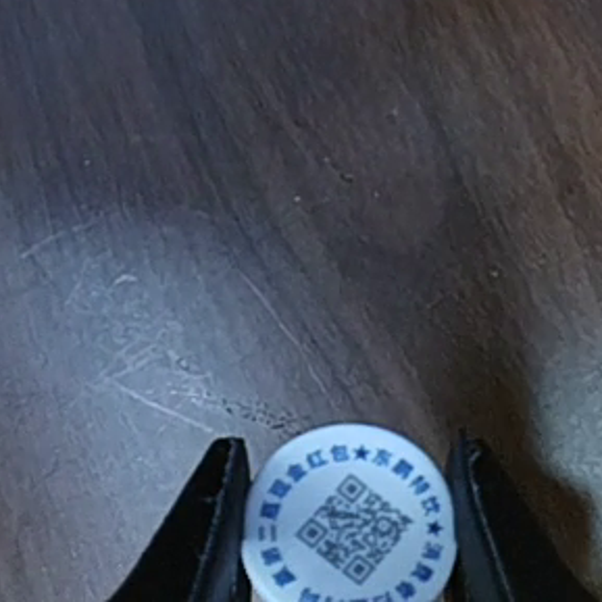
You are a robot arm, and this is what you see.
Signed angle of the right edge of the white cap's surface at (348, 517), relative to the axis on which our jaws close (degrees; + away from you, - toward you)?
0

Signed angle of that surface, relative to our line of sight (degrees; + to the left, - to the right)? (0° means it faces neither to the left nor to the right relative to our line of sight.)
1

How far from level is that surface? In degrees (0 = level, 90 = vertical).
19 degrees

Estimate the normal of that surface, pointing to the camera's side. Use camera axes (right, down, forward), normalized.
(-0.07, -0.33, -0.94)

